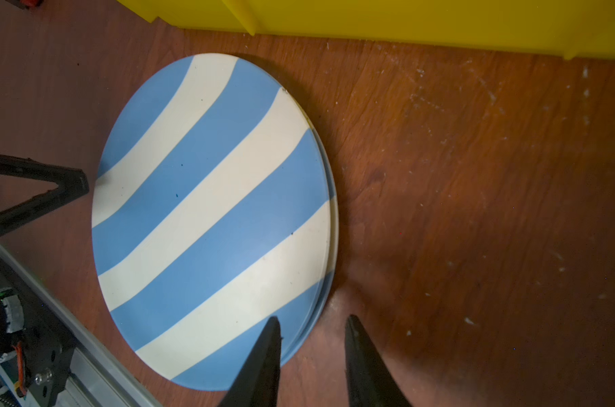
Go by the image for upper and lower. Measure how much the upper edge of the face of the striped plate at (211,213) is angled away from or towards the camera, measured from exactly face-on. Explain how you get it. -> Normal (right, down, forward): (-0.39, 0.01, -0.92)
Result: 3 deg towards the camera.
